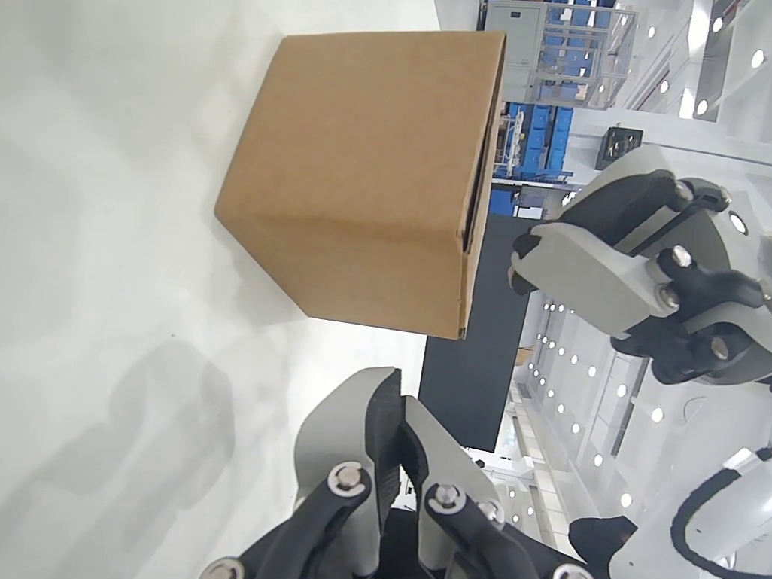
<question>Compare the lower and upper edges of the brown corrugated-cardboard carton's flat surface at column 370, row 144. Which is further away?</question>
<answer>The upper edge.</answer>
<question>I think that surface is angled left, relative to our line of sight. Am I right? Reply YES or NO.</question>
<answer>YES</answer>
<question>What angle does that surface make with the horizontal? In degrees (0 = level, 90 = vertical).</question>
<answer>88 degrees.</answer>
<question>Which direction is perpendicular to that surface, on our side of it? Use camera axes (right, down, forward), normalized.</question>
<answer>(-0.18, -0.46, -0.87)</answer>
